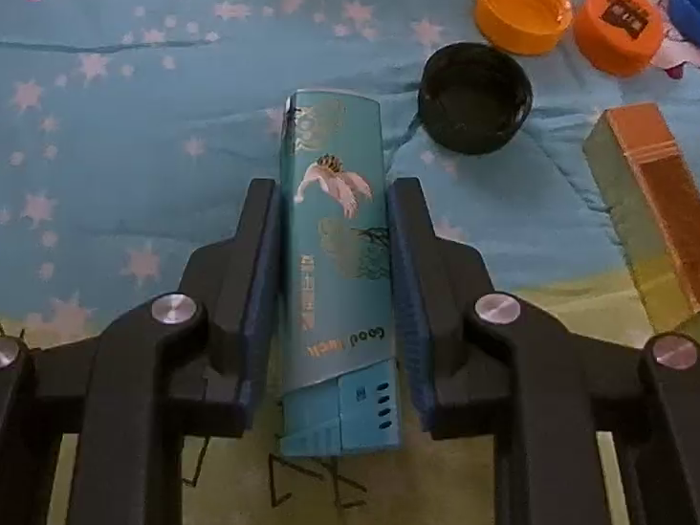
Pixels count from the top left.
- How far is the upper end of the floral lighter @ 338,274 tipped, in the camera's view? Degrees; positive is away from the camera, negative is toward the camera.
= 13
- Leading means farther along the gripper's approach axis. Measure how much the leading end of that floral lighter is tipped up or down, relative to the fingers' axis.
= 41 degrees up.
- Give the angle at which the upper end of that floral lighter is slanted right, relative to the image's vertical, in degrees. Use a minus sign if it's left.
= -3
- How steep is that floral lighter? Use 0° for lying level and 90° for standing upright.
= 8 degrees.
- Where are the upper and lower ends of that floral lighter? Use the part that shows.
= 328,90 and 348,456
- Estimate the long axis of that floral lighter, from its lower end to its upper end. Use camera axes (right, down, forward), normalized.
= x=-0.06, y=-0.97, z=0.22
